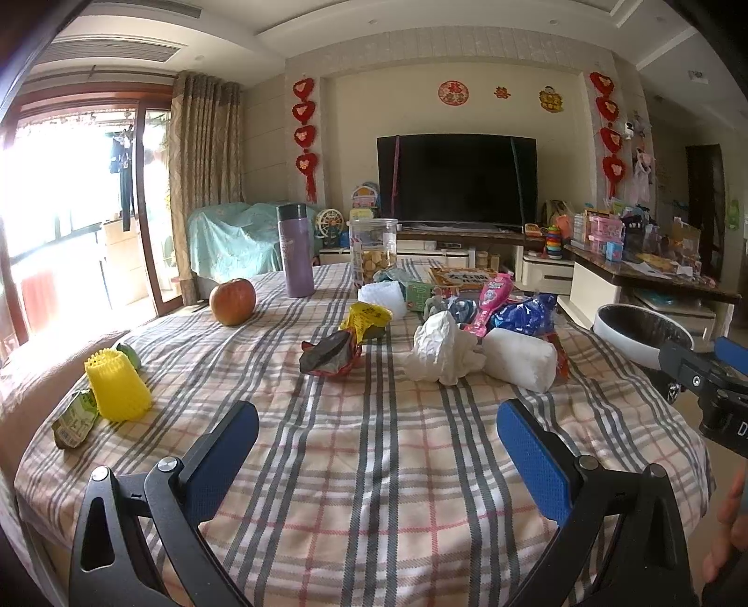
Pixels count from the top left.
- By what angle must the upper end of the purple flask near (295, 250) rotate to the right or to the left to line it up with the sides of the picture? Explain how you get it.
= Ends: upper (292, 203); lower (300, 297)
Result: Turn it to the right by 5°.
